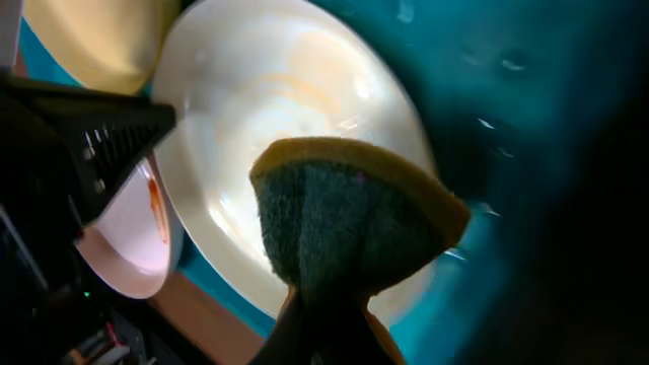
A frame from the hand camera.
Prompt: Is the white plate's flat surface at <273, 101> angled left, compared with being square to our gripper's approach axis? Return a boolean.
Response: true

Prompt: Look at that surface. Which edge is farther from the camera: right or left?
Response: left

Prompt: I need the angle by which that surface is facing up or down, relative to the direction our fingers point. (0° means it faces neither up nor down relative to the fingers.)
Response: 1° down

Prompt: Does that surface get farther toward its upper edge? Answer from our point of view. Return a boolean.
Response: false

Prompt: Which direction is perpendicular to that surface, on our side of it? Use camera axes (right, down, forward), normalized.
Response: x=-0.52, y=0.37, z=-0.77

